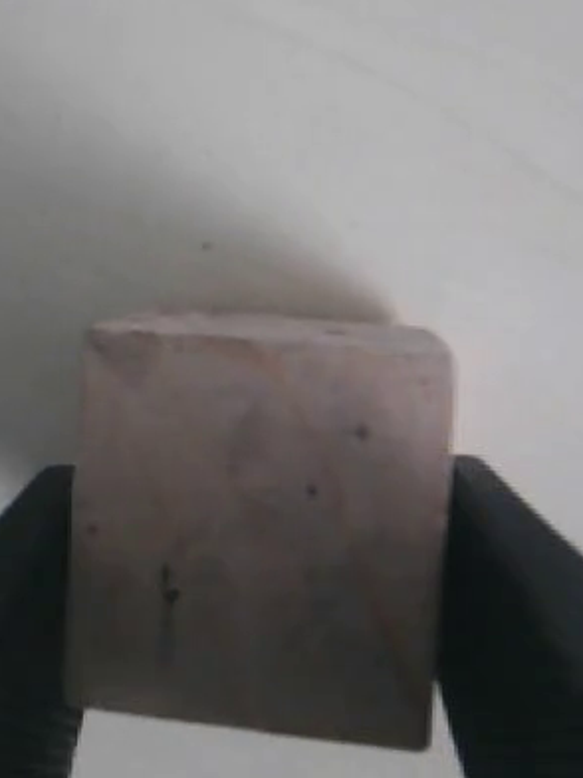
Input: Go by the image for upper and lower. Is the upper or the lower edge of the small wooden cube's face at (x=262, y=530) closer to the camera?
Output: Upper.
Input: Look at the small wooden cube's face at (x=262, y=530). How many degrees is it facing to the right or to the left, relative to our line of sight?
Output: 5 degrees left.
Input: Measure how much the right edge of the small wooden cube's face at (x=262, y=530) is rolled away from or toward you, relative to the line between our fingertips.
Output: 7 degrees toward.
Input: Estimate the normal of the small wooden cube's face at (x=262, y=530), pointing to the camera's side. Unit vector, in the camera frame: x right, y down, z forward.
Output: [-0.05, 0.15, -0.99]
